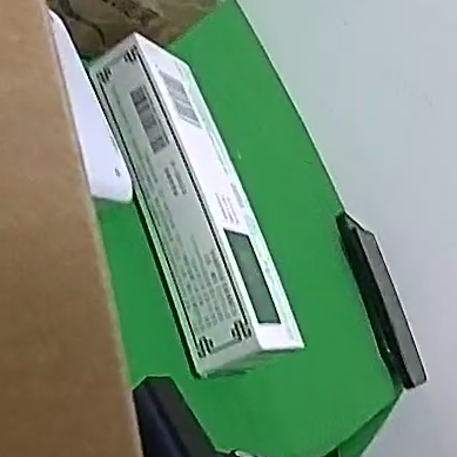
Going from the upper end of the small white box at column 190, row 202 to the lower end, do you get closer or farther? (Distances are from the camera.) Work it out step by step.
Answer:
Ends: lower column 244, row 370; upper column 128, row 37
Axis, upper to lower (right, down, forward): x=0.33, y=0.90, z=-0.27
Result: closer
